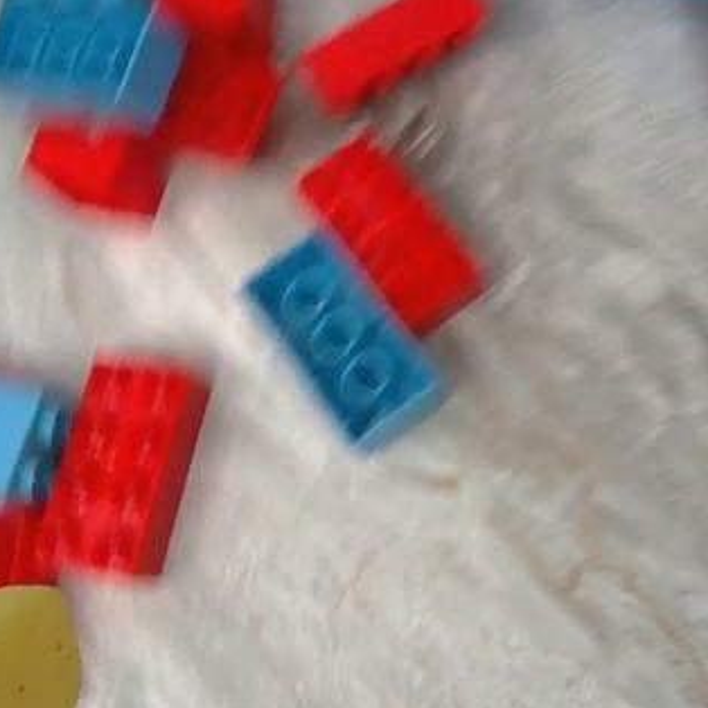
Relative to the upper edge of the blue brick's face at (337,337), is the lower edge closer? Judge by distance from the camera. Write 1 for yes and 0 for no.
1

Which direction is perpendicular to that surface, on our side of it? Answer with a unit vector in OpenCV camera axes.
(-0.23, -0.22, -0.95)

